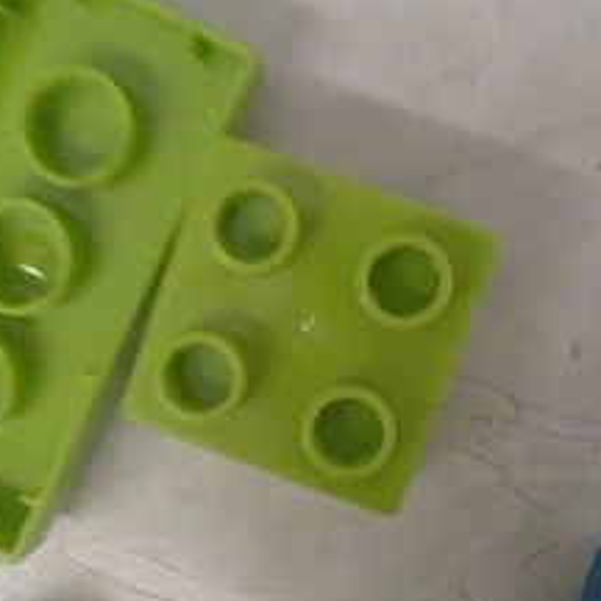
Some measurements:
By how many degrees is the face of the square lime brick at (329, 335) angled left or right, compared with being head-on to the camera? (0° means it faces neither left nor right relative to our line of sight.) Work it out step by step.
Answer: Normal (right, down, forward): x=-0.09, y=-0.03, z=-1.00
Result: Left by 4°.
